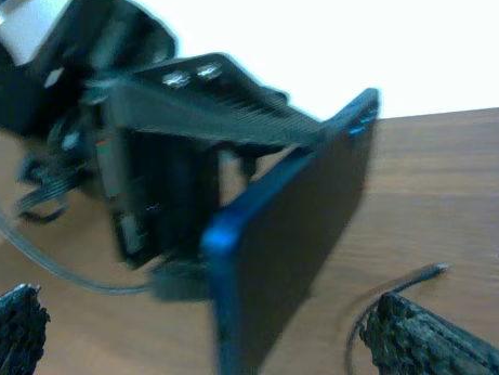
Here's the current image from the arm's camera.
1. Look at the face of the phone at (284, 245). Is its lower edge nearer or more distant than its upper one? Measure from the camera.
More distant
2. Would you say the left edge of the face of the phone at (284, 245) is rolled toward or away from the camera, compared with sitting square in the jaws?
Toward
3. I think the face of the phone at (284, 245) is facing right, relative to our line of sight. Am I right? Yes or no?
Yes
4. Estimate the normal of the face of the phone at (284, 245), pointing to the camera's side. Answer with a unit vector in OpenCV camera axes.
[0.84, 0.24, -0.48]
